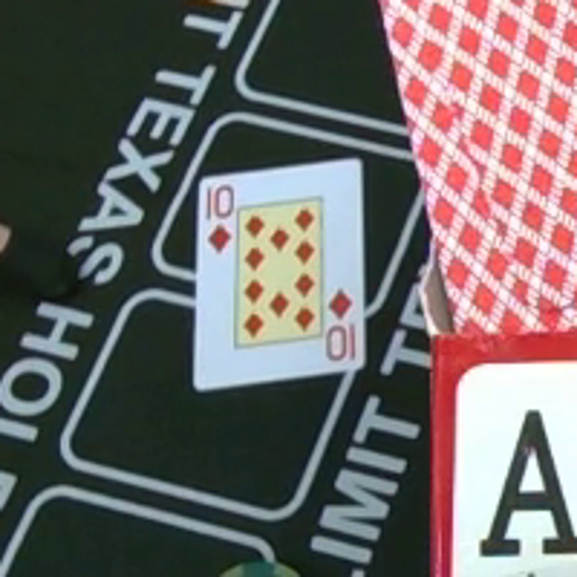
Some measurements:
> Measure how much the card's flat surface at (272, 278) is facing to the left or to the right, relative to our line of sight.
25° left.
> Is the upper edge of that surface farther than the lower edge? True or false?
True.
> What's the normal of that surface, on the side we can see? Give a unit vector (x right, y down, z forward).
[-0.38, -0.39, -0.84]
